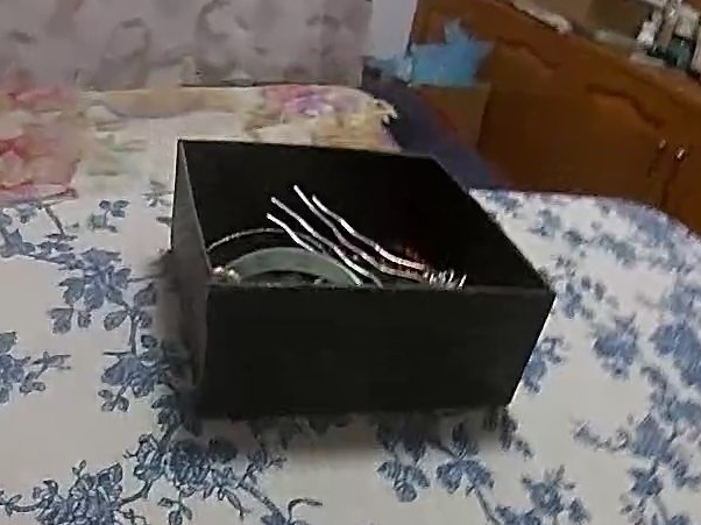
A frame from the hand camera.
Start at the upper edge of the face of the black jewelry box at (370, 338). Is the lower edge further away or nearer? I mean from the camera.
further away
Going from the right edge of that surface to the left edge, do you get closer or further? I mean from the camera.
closer
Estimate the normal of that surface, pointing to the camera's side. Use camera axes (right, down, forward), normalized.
(0.26, 0.53, -0.81)
